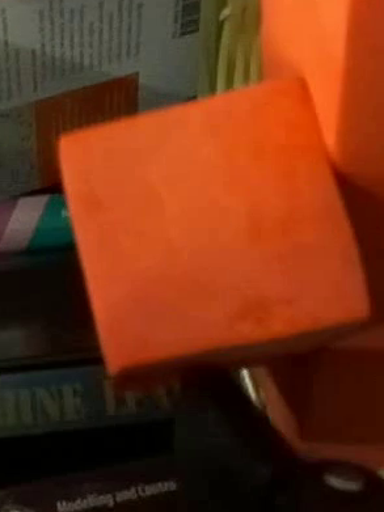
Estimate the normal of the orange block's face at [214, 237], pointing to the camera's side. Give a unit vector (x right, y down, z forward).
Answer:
x=0.03, y=-0.28, z=-0.96
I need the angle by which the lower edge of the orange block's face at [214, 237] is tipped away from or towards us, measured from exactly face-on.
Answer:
17° towards us
